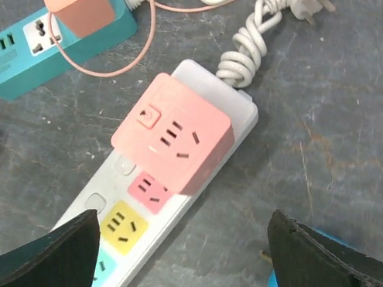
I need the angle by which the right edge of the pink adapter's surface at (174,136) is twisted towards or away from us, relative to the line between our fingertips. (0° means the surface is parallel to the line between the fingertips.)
towards by 10°

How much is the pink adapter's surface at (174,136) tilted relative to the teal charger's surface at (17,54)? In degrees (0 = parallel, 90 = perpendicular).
1°

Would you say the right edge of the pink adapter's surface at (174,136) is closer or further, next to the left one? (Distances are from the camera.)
closer

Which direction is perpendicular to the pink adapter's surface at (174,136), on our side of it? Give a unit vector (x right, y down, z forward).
x=-0.16, y=-0.19, z=-0.97

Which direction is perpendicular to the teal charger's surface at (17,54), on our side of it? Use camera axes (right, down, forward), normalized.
x=-0.18, y=-0.20, z=-0.96

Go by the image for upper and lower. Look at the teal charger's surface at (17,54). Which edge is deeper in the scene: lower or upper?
upper

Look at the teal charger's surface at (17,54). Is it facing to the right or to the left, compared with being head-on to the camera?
left

